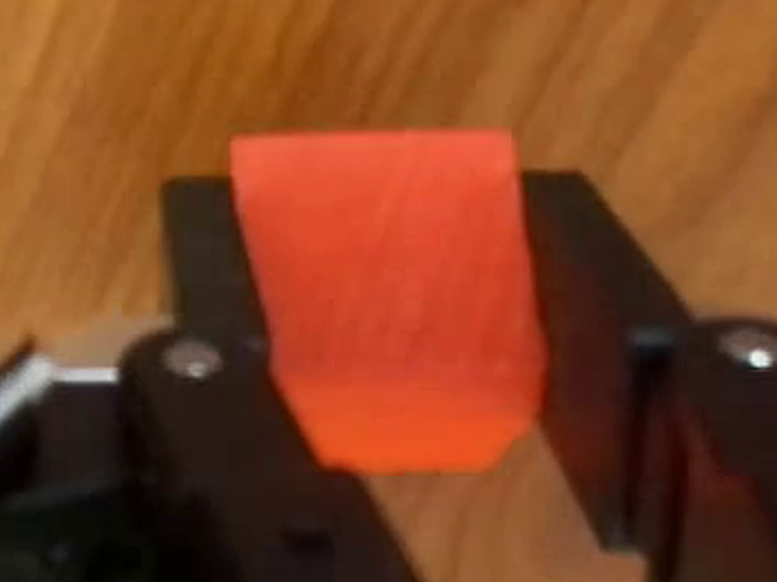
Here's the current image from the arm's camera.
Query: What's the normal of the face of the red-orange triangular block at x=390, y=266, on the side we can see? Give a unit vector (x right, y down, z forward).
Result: (0.13, -0.33, -0.93)
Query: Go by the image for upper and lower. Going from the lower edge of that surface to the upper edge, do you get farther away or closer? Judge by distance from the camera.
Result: farther away
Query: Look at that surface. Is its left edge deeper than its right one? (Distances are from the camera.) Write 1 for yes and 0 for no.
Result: 0
